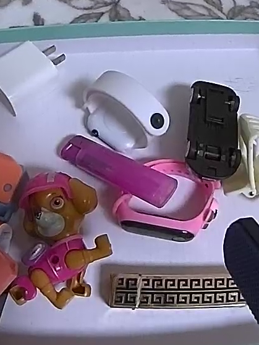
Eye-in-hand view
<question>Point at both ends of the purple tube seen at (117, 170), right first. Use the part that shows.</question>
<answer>(172, 197) and (62, 141)</answer>
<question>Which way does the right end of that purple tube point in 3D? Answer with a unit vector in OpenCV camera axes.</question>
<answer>[0.77, 0.39, -0.51]</answer>
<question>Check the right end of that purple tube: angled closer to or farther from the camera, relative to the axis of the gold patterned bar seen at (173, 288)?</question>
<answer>closer</answer>
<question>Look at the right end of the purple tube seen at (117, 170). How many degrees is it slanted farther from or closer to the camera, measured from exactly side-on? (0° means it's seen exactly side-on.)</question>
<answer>33 degrees closer</answer>
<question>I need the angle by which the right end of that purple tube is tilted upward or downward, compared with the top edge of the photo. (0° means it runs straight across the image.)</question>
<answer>27 degrees down</answer>
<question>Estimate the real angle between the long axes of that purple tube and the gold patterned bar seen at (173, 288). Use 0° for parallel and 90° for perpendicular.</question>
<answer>41 degrees</answer>
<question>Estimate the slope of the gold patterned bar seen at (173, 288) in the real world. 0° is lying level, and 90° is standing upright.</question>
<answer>1 degree</answer>
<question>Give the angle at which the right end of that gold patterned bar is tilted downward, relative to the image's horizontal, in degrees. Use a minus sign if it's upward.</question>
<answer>-1</answer>
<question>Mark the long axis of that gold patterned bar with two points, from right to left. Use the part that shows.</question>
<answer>(245, 285) and (99, 287)</answer>
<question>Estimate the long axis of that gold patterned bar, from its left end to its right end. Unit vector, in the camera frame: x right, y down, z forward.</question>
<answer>[1.00, 0.04, 0.05]</answer>
